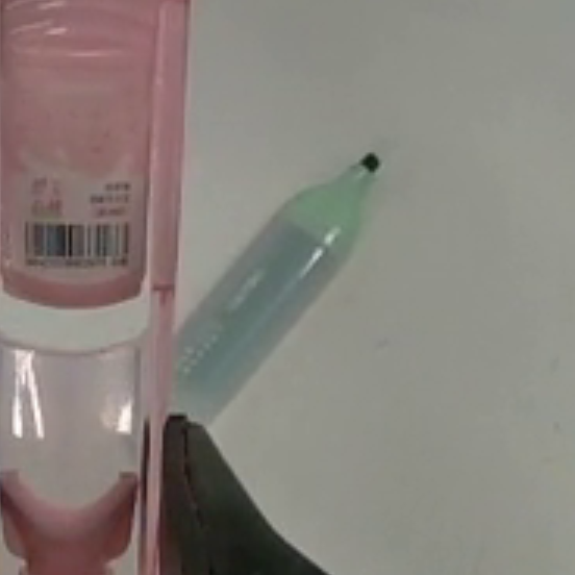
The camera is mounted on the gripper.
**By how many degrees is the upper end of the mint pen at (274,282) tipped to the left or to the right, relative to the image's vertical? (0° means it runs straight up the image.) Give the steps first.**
Ends: upper (377,157); lower (172,403)
Result: 40° right

